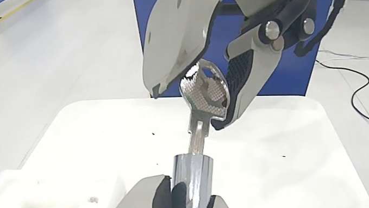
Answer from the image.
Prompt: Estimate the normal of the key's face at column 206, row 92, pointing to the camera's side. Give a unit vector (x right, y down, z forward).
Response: [0.26, -0.18, -0.95]

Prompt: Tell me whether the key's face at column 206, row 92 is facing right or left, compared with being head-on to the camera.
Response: Right

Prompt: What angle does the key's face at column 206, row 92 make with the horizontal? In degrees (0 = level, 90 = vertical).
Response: 52°

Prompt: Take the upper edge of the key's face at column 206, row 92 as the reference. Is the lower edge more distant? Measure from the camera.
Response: No

